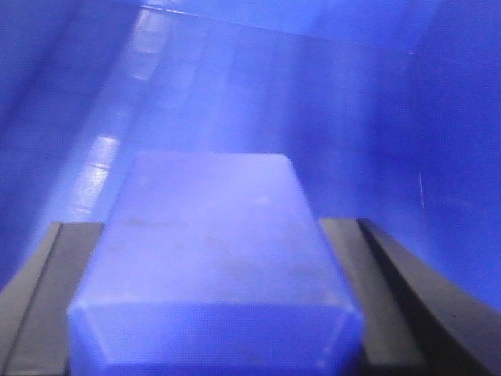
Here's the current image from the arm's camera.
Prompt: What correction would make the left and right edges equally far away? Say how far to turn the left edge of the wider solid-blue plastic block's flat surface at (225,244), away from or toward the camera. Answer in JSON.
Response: {"turn": "away", "degrees": 4}

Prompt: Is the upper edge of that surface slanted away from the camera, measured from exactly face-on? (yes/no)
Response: yes

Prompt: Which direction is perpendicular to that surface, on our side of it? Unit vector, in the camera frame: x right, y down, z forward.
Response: [0.06, -0.87, -0.49]

